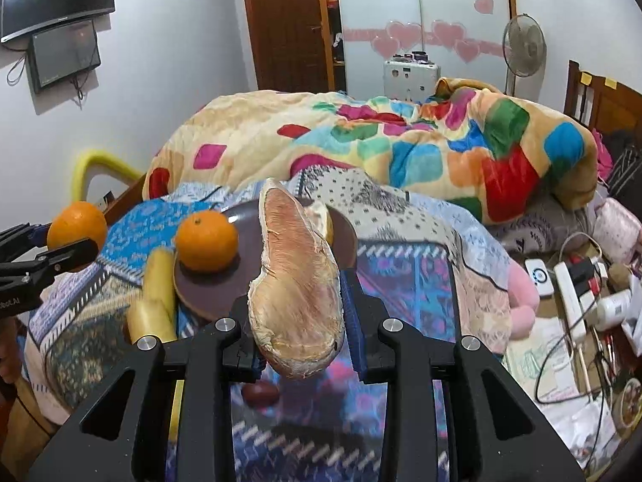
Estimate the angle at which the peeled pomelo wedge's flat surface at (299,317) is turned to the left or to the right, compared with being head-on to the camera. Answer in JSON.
{"direction": "right", "degrees": 31}
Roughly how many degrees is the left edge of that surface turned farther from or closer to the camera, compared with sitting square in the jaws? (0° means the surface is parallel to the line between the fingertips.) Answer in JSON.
{"direction": "closer", "degrees": 29}
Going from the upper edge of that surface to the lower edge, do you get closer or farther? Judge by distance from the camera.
Closer
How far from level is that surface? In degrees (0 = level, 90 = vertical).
37 degrees
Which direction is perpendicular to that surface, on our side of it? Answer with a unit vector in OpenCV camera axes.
[0.53, -0.59, -0.62]
